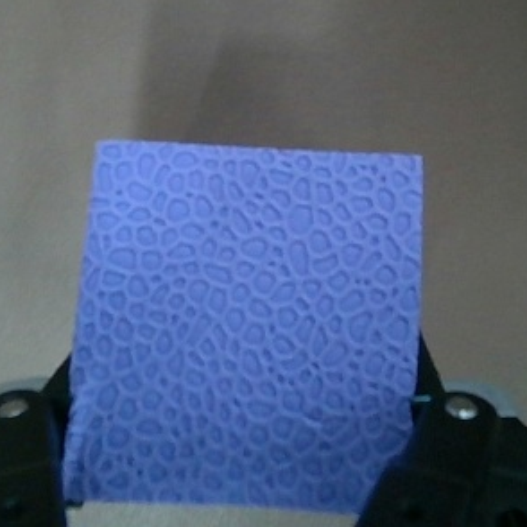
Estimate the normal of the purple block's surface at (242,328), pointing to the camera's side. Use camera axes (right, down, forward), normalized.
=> (-0.05, 0.06, -1.00)
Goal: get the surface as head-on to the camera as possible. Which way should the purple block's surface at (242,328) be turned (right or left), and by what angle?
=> turn it 5° right
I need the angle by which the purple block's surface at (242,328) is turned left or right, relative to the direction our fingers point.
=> 0°
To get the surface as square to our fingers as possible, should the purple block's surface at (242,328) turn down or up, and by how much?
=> turn it 15° down
